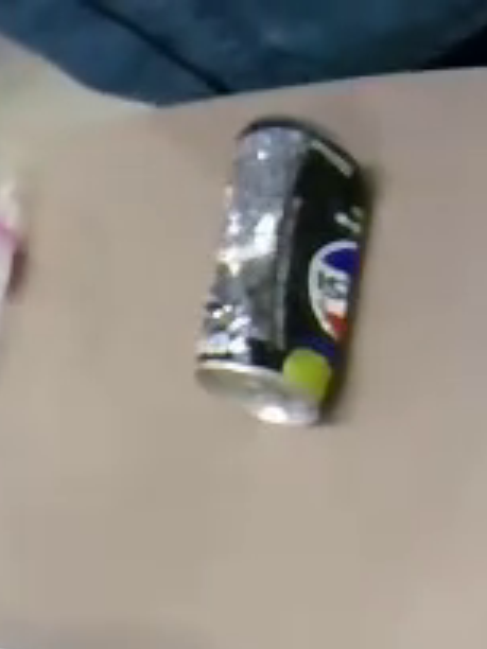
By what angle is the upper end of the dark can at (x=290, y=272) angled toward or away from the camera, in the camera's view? Away from the camera by 25 degrees
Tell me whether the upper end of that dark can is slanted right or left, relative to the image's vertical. Right
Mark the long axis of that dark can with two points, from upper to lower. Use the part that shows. (x=314, y=127) and (x=258, y=418)
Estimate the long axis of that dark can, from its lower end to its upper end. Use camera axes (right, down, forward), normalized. [0.26, -0.90, 0.36]
